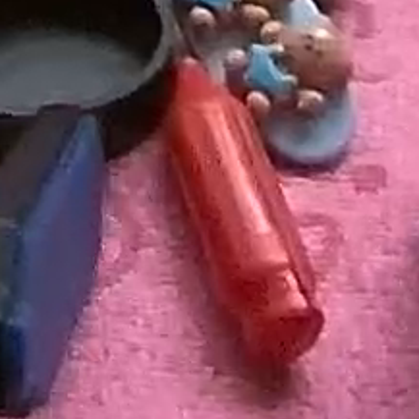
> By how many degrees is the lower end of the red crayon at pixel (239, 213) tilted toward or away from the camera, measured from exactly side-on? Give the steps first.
Ends: lower (296, 363); upper (183, 62)
Axis, upper to lower (right, down, forward): (0.26, 0.76, -0.60)
Result: 37 deg toward
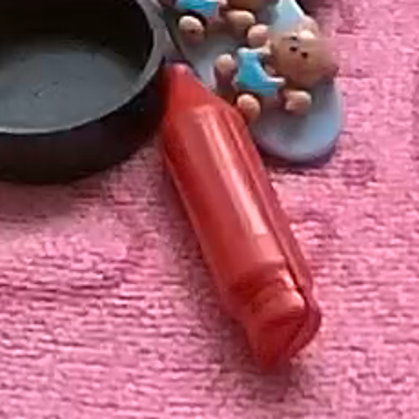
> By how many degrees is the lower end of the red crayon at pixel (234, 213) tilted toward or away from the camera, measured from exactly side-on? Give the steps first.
Ends: lower (295, 360); upper (175, 64)
Axis, upper to lower (right, down, forward): (0.29, 0.75, -0.60)
Result: 37 deg toward
